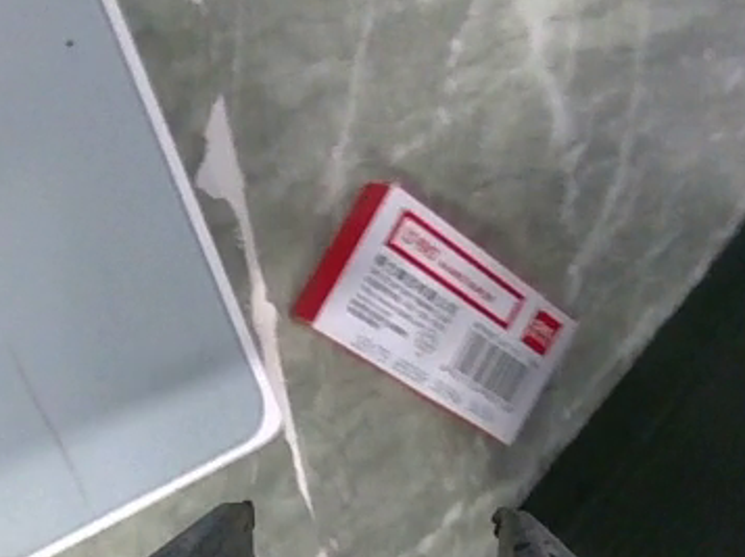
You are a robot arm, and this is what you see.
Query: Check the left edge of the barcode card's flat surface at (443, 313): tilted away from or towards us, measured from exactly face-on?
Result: towards
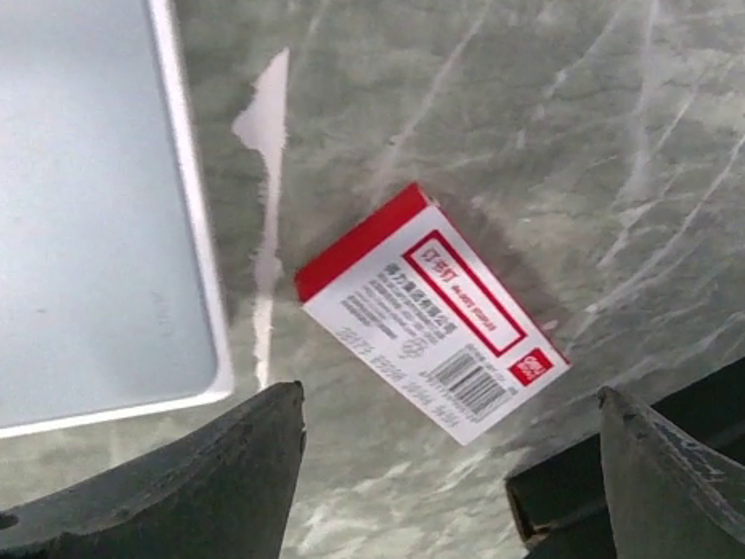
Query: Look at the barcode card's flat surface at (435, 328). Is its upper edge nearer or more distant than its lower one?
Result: nearer
